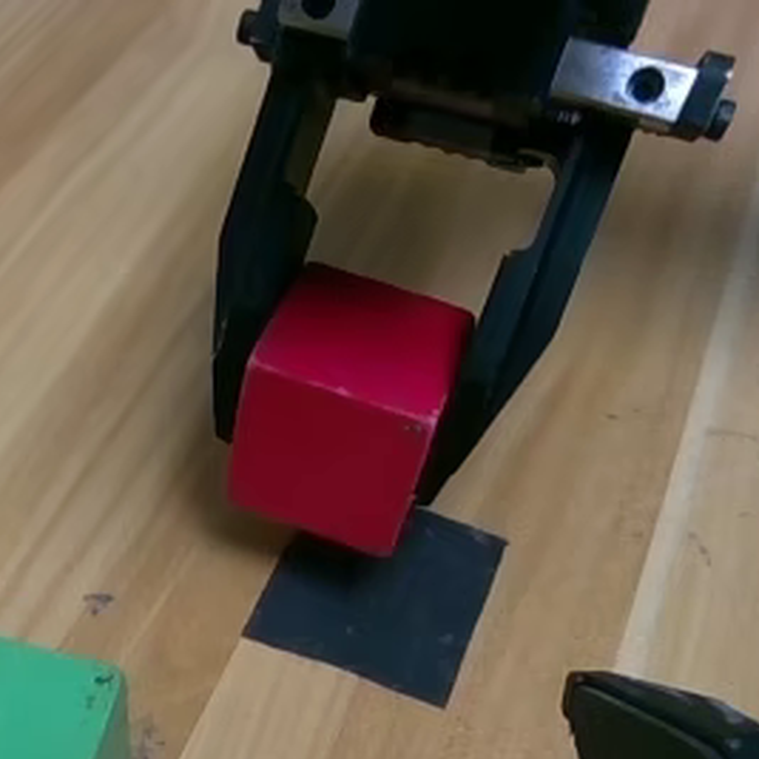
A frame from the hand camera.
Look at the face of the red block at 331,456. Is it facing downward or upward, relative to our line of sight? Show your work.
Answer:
Normal (right, down, forward): x=-0.26, y=0.48, z=-0.84
Result: down
